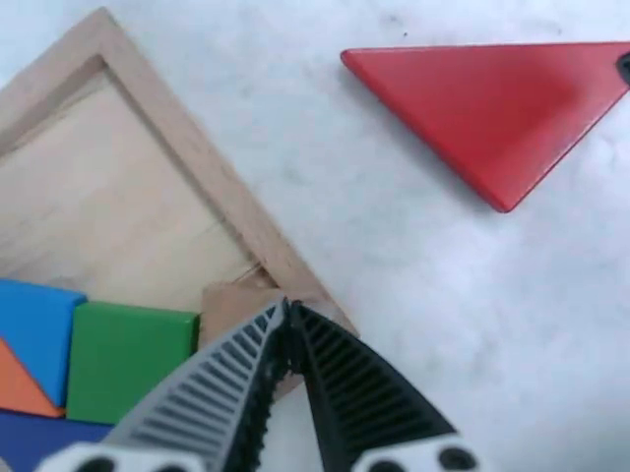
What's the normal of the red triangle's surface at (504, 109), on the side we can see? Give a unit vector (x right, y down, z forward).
x=-0.02, y=0.01, z=-1.00
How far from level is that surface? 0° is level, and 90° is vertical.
1 degree.
